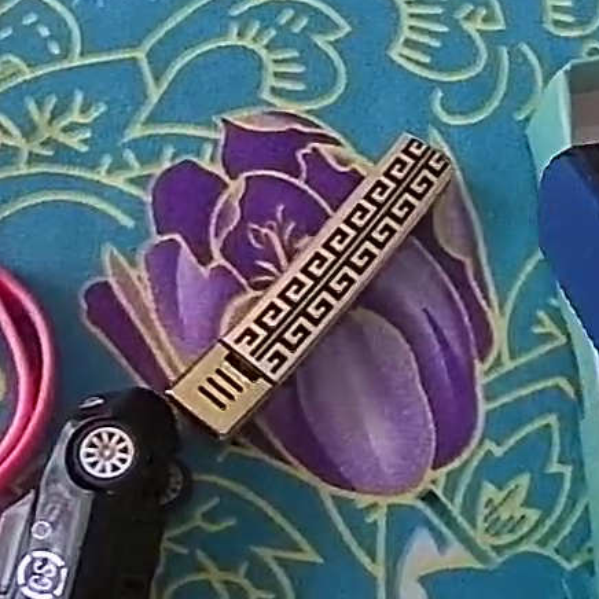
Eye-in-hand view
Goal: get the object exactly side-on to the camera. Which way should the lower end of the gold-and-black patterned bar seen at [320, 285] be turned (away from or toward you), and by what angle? Turn it 18 degrees away from me
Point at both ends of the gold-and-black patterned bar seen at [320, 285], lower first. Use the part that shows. [192, 420] and [439, 142]
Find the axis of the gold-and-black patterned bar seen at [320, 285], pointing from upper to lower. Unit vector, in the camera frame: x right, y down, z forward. (-0.63, 0.73, -0.27)
